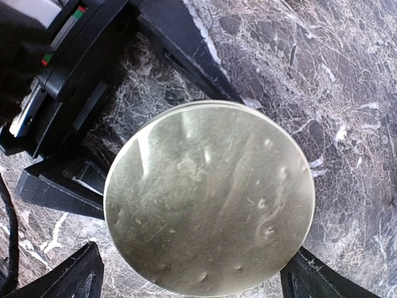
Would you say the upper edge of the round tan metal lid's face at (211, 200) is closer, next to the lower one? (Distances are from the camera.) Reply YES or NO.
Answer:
YES
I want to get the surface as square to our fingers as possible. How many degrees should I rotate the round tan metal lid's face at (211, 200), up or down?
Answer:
Turn it 18 degrees down.
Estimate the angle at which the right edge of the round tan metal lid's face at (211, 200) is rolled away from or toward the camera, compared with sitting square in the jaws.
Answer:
3 degrees toward.
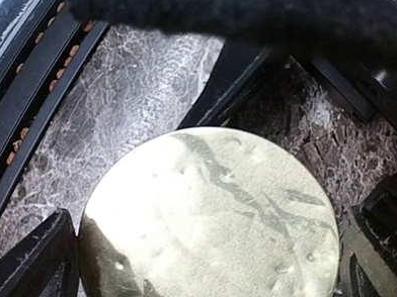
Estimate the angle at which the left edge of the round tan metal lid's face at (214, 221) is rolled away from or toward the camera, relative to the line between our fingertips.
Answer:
0 degrees.
